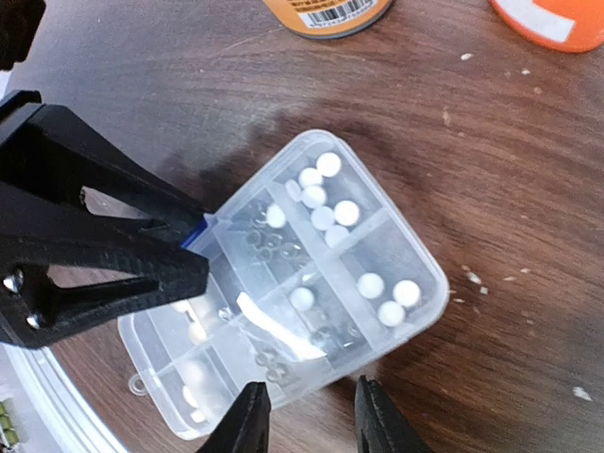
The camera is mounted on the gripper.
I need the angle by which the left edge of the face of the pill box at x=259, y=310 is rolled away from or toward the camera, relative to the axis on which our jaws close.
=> 22 degrees away
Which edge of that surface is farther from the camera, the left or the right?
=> left
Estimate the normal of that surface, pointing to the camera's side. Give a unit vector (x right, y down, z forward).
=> (-0.40, -0.07, -0.91)
